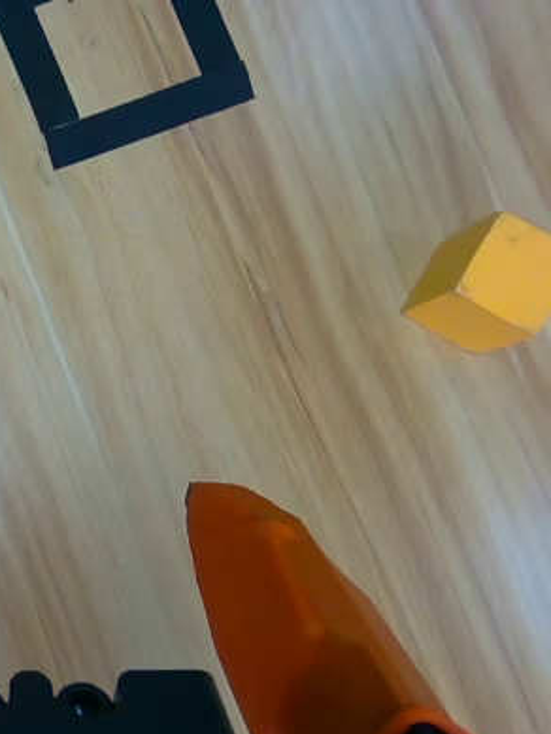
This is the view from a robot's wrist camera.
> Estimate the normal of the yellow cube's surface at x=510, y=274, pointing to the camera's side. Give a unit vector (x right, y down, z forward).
x=0.34, y=-0.16, z=-0.93
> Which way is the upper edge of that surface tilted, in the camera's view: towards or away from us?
away
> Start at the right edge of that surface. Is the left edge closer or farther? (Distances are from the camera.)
closer
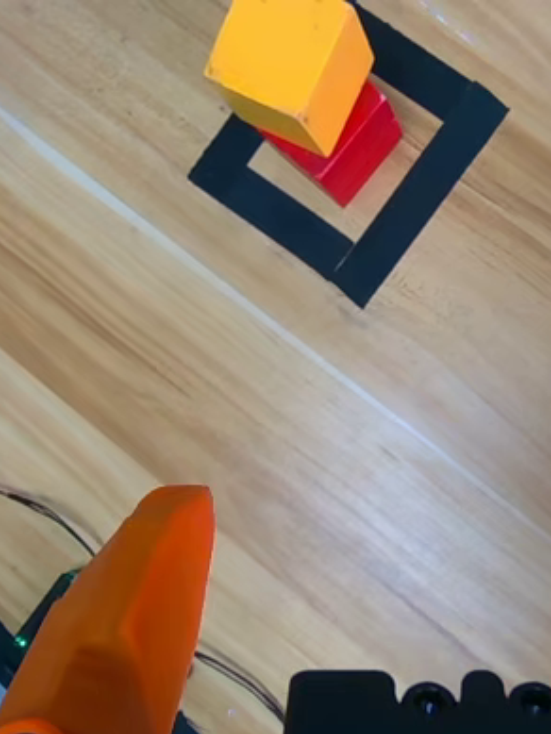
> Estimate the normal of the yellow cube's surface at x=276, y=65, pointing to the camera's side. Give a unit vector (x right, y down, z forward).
x=-0.34, y=-0.05, z=-0.94
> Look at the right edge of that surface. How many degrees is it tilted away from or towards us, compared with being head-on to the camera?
21° towards
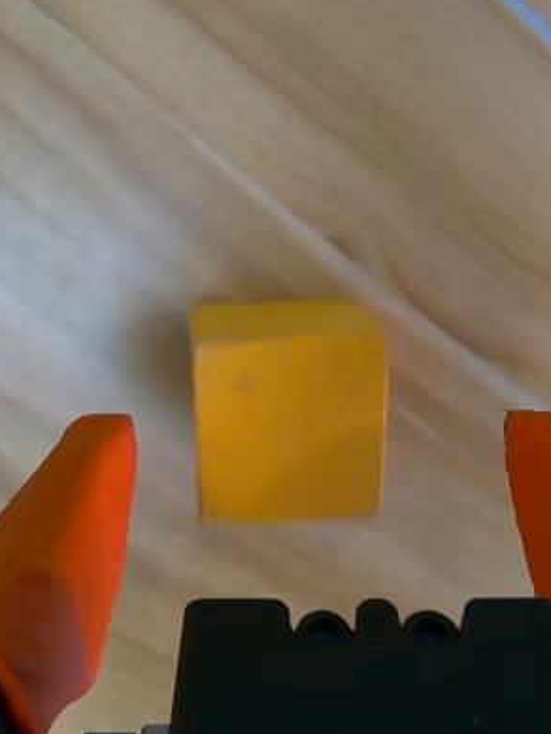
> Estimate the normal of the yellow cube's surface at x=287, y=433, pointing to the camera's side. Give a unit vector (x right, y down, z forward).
x=0.08, y=0.31, z=-0.95
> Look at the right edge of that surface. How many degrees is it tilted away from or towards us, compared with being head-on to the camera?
6° away
